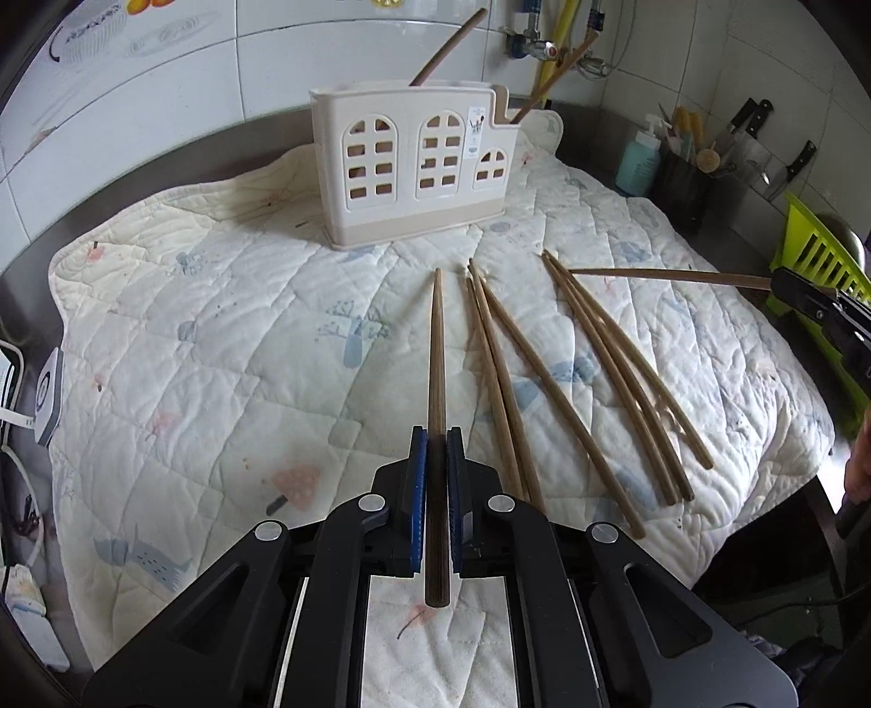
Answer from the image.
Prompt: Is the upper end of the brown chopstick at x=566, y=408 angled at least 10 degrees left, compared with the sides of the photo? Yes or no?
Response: yes

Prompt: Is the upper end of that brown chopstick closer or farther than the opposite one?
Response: farther

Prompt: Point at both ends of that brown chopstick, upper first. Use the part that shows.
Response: x=479, y=283 and x=641, y=538

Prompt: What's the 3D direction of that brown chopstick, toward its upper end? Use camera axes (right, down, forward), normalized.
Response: [-0.38, -0.75, 0.54]

